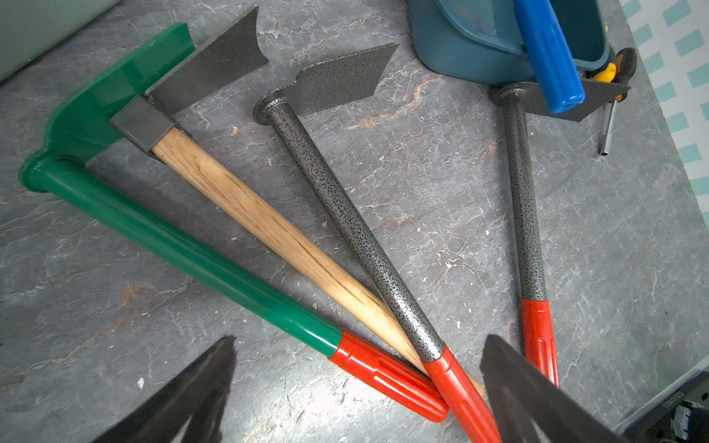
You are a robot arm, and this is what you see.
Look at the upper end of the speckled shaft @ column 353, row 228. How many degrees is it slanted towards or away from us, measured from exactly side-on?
1° towards us
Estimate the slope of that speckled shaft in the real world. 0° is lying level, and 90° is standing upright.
1°
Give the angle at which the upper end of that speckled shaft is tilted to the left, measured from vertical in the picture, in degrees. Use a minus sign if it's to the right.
33
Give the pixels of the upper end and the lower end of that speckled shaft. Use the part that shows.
column 272, row 101 and column 437, row 359
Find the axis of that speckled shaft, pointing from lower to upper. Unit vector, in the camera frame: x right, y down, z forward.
(-0.56, -0.83, 0.00)
